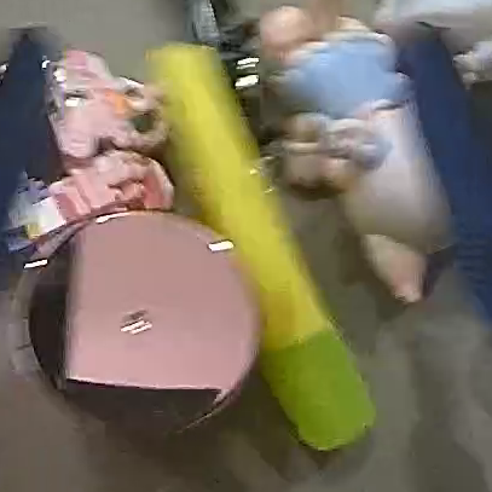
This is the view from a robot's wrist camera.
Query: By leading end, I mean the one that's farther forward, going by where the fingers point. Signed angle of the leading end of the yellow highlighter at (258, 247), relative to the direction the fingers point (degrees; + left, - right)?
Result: 24
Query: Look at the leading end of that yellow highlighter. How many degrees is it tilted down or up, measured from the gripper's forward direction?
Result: 31° up
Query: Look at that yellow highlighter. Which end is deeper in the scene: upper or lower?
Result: Upper
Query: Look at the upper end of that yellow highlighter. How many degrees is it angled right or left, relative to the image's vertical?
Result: 24° left
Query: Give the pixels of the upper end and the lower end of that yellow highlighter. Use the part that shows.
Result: (173, 43) and (348, 443)
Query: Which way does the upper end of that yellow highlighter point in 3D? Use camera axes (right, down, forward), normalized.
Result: (-0.37, -0.91, 0.20)
